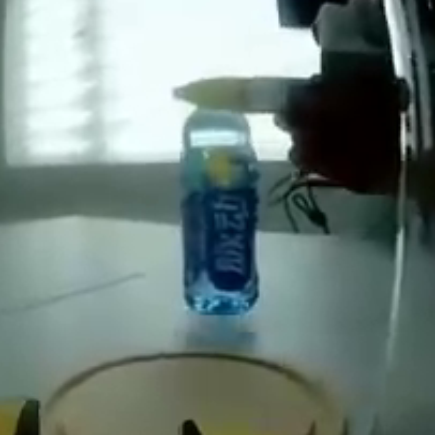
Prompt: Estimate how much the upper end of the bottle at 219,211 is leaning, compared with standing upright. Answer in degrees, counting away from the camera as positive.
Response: 0

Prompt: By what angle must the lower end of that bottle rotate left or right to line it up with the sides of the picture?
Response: 0 degrees

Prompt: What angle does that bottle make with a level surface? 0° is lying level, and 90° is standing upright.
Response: 90 degrees

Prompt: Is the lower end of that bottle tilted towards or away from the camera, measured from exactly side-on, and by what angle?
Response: 5 degrees away

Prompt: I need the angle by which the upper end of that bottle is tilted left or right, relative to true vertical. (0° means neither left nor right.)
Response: 0 degrees

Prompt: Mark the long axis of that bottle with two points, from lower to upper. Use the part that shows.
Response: 218,314 and 217,109

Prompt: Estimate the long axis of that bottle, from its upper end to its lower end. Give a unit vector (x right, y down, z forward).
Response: (0.00, 0.99, 0.10)

